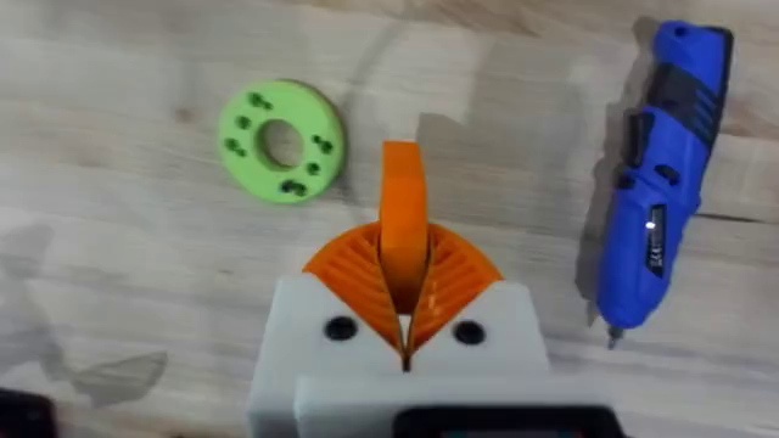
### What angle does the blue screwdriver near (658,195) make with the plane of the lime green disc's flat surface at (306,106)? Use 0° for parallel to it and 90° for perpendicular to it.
4 degrees

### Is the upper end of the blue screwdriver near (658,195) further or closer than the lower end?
closer

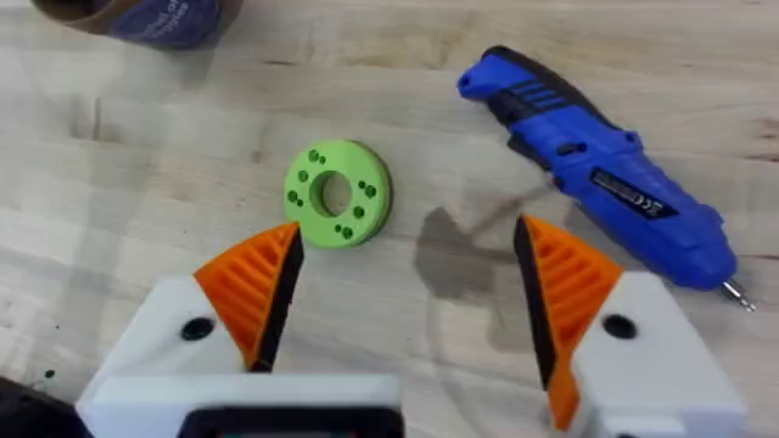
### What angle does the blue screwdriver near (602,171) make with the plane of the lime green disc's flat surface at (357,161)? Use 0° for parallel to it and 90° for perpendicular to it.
2 degrees

